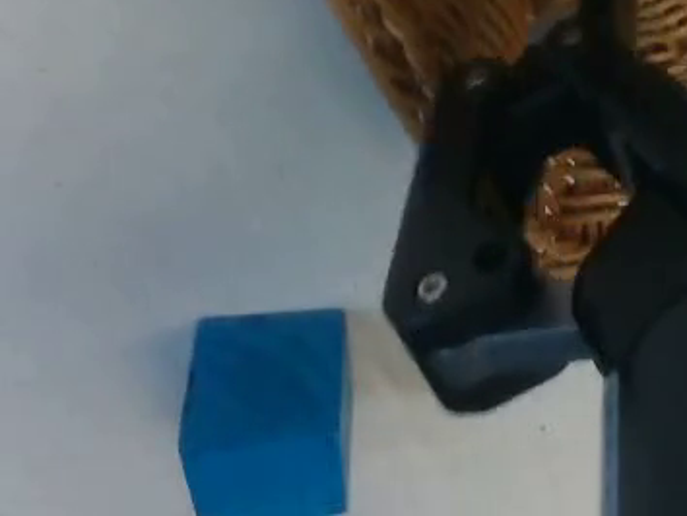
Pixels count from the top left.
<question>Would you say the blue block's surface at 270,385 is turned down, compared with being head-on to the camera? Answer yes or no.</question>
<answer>No</answer>
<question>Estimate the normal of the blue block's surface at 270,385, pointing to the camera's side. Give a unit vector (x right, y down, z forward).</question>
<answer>(-0.07, -0.64, -0.76)</answer>
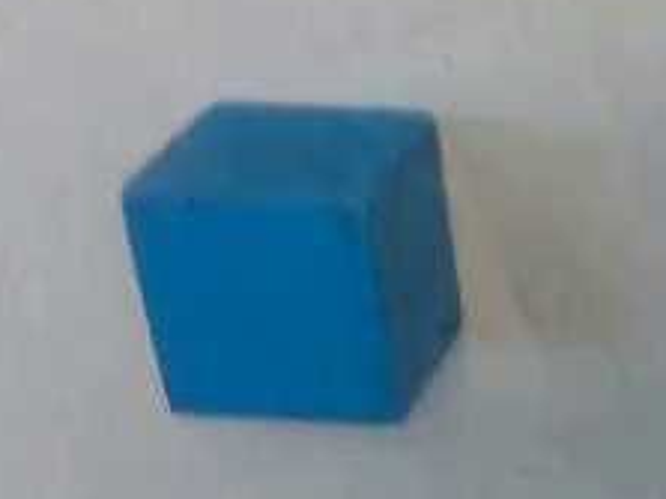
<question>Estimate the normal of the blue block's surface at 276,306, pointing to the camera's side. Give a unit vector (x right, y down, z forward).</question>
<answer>(-0.33, 0.41, -0.85)</answer>
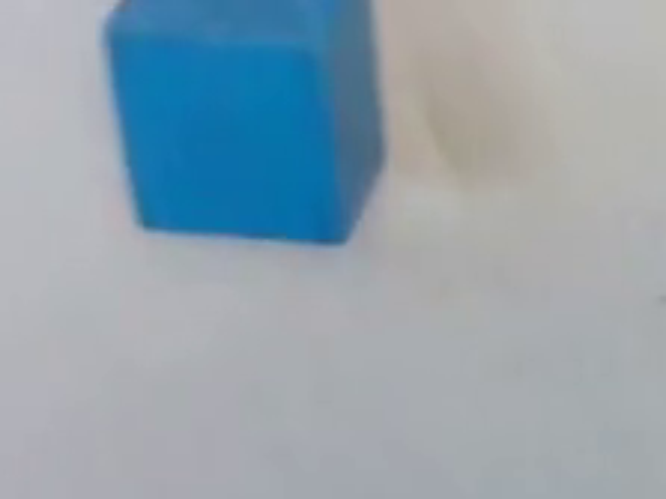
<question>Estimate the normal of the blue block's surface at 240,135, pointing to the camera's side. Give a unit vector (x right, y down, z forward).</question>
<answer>(-0.23, 0.48, -0.85)</answer>
